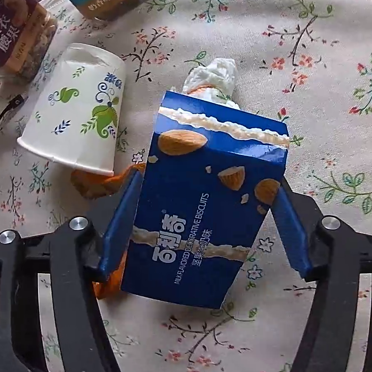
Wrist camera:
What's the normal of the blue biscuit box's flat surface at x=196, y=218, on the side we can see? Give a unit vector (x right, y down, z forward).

(-0.04, 0.41, -0.91)

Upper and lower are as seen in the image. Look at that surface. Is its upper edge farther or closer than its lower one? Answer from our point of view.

closer

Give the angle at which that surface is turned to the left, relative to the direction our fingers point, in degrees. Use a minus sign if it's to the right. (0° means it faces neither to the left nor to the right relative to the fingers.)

-2

